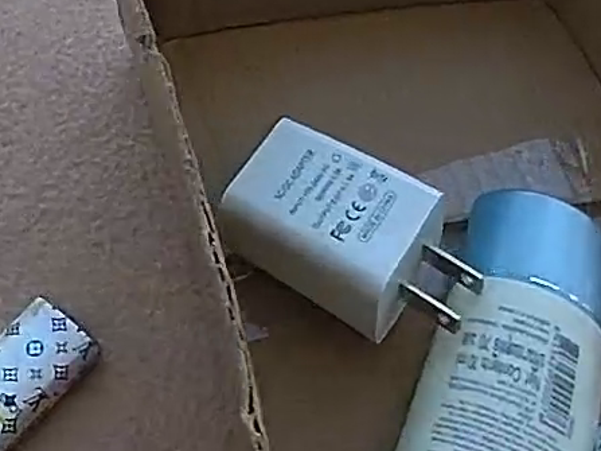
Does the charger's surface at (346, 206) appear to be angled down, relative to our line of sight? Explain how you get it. Normal (right, down, forward): x=-0.07, y=-0.60, z=-0.80
Result: No.
